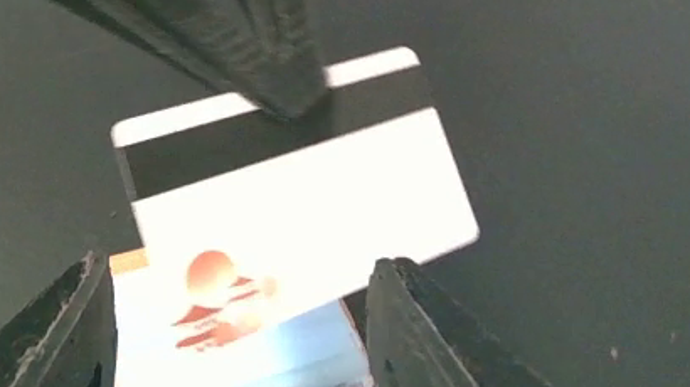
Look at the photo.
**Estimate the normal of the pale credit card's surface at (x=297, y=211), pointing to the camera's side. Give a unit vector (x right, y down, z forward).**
x=0.49, y=-0.10, z=-0.86

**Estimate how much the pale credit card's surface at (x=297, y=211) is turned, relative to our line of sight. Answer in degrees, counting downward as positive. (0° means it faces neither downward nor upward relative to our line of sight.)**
-5

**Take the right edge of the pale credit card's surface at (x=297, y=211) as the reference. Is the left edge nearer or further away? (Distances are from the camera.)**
Nearer.

